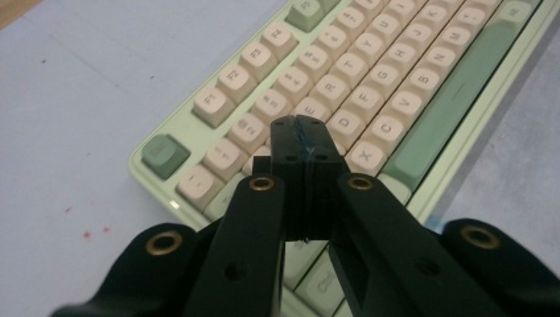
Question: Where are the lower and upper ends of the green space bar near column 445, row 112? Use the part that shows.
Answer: column 397, row 182 and column 505, row 23

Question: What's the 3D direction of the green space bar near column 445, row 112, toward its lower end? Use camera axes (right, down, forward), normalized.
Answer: [-0.62, 0.74, -0.26]

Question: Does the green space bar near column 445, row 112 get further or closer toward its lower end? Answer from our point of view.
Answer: Closer.

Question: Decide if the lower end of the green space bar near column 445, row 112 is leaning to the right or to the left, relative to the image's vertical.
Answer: Left.

